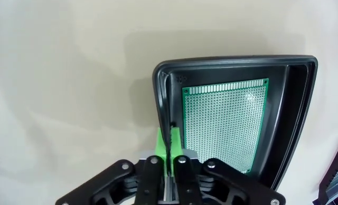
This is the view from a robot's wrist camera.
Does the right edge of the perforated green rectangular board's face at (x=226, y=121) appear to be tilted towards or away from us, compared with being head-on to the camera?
away from us
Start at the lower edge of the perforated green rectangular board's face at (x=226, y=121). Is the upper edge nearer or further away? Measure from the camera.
nearer
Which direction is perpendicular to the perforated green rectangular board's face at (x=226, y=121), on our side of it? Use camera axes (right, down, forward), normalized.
x=0.13, y=0.44, z=-0.89
